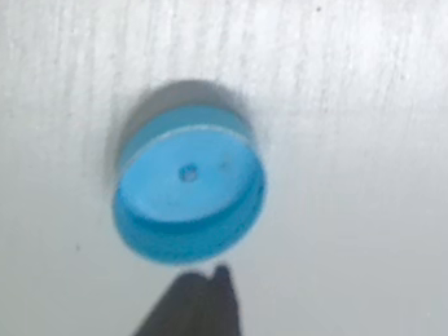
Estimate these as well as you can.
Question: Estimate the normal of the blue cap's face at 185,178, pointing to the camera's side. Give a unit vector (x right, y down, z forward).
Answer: x=0.17, y=0.60, z=-0.78

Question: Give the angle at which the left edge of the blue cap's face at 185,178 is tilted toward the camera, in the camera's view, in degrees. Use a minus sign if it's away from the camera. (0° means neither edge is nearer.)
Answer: 10

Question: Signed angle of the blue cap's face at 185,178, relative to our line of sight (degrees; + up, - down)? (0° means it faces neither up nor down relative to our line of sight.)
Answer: -38

